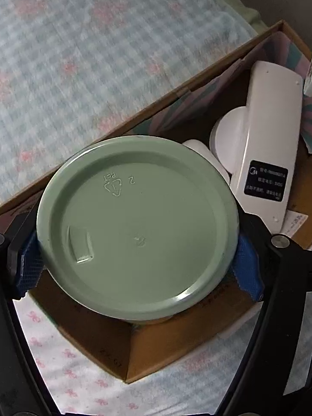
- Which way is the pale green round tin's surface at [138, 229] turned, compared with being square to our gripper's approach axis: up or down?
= up
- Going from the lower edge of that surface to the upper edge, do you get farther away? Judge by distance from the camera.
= no
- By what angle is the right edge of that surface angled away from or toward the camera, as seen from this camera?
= away by 2 degrees
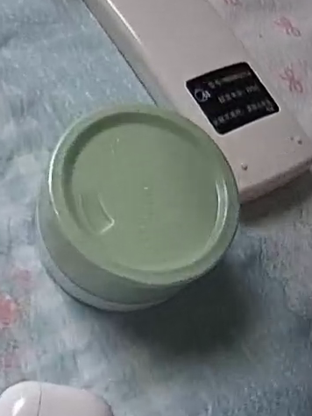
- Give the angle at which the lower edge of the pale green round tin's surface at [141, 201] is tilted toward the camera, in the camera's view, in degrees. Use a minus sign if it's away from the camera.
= 24
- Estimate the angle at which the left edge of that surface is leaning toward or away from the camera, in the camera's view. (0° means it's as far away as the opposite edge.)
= toward by 15 degrees
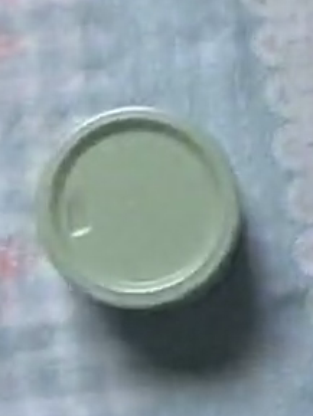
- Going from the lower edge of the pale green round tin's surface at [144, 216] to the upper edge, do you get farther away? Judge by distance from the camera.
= yes
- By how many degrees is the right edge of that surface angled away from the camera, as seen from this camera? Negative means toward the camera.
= -9
